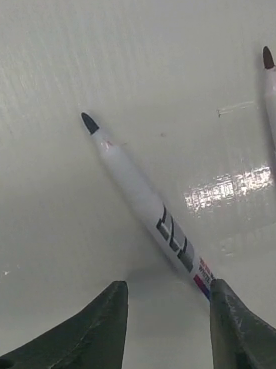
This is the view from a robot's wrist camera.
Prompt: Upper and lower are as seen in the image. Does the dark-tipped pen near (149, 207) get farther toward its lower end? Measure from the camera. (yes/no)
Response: yes

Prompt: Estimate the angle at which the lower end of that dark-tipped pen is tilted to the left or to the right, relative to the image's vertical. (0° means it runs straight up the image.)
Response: 35° right

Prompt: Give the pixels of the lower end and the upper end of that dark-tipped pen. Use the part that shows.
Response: (212, 297) and (83, 112)

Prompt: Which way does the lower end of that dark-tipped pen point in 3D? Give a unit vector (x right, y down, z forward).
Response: [0.55, 0.79, 0.27]

